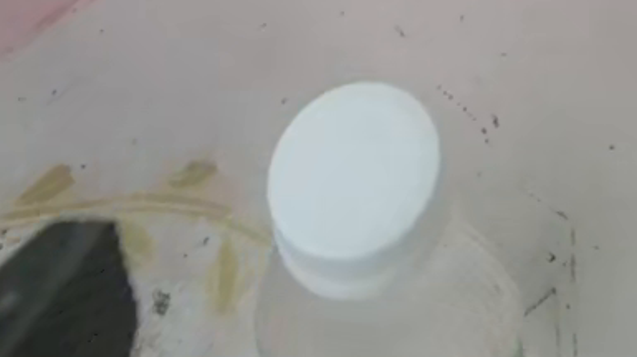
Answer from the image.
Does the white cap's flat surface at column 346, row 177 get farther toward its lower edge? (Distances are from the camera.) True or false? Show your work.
Normal (right, down, forward): [-0.21, -0.47, -0.86]
Result: False
